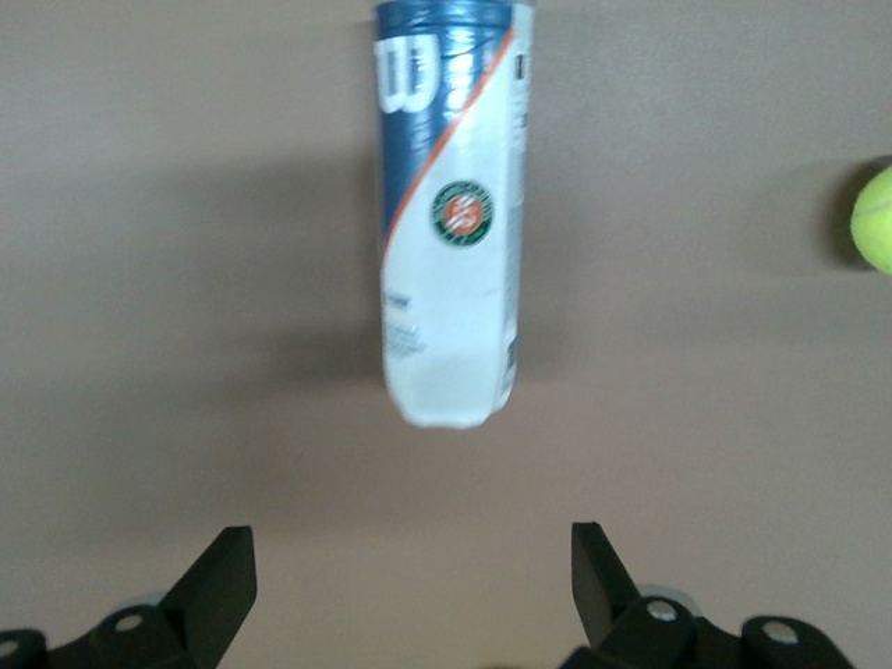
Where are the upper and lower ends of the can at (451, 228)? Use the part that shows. (451, 0) and (452, 427)
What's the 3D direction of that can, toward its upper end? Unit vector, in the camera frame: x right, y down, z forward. (0.00, -0.94, -0.33)
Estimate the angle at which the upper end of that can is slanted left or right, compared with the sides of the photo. 0 degrees
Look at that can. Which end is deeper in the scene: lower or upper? lower
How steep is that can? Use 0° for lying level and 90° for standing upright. 1 degree
